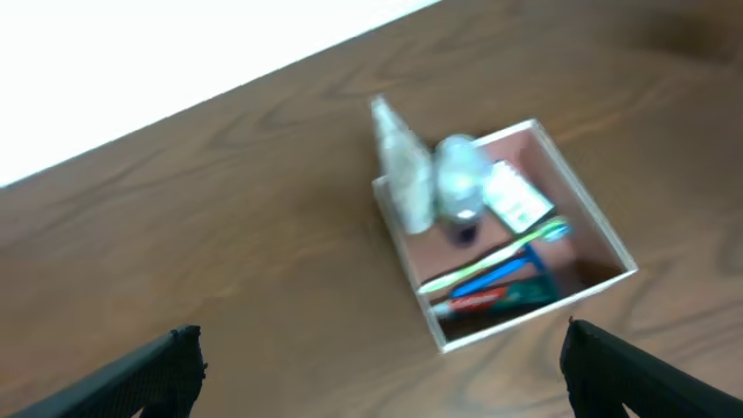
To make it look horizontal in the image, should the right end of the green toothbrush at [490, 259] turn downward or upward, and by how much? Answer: Turn it down by 27 degrees.
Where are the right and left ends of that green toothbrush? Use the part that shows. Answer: [566, 220] and [419, 294]
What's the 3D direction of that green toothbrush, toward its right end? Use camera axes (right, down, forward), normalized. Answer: [0.88, -0.46, -0.08]
